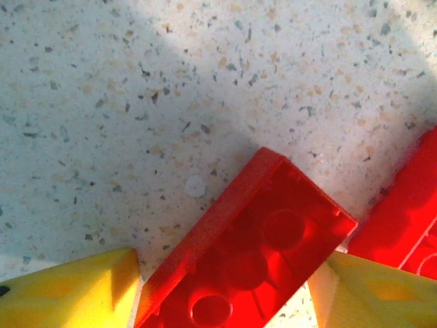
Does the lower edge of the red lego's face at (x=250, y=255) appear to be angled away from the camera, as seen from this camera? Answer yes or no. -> yes
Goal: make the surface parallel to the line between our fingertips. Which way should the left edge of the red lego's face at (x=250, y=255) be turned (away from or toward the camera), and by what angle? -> turn it away from the camera by 7°
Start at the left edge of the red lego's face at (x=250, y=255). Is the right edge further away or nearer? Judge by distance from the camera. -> further away
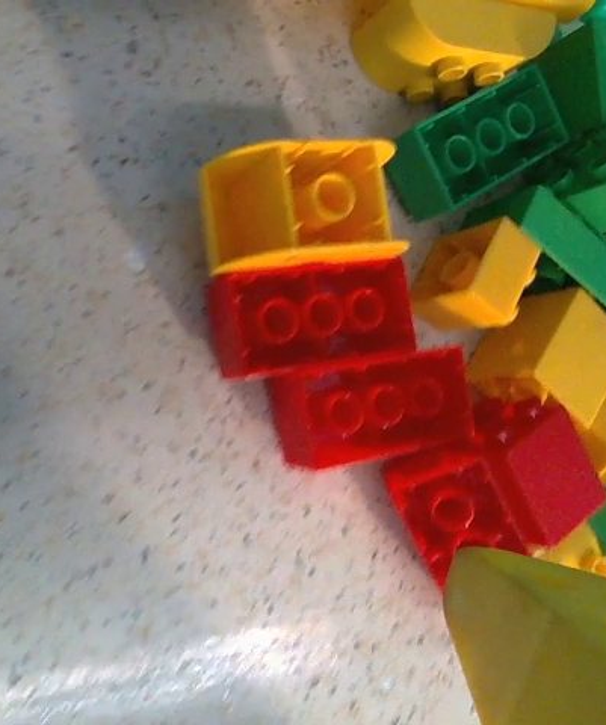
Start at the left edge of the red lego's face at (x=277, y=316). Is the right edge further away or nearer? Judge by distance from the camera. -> further away
